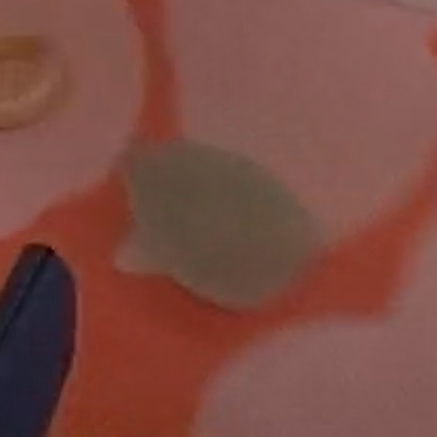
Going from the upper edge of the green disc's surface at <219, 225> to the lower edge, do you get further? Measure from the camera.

no

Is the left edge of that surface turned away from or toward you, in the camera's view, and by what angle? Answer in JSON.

{"direction": "away", "degrees": 7}

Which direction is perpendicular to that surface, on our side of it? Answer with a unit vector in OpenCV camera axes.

[-0.11, -0.52, -0.84]

